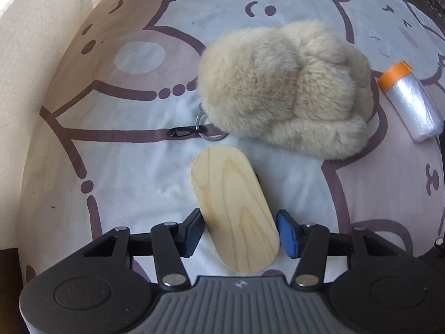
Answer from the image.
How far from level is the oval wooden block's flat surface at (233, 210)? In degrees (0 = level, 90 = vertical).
10°.
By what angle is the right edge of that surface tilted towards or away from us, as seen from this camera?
Towards by 6°.
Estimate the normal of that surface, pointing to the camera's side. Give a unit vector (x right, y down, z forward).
(-0.16, -0.13, -0.98)
